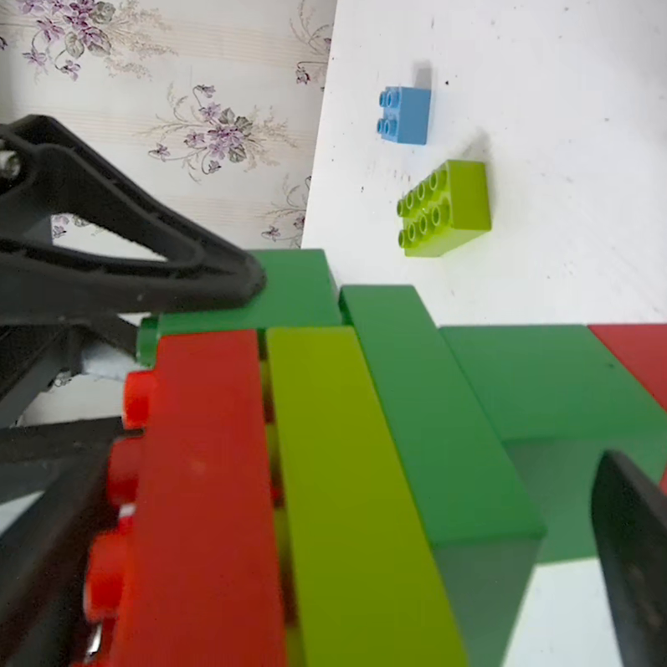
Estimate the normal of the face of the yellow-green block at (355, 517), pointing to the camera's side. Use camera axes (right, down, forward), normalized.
[0.08, -0.81, -0.58]
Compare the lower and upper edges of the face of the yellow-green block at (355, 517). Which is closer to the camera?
lower
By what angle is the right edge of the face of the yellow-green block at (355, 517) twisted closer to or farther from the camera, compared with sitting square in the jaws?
farther by 5°
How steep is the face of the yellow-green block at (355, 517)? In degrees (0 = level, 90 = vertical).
87°
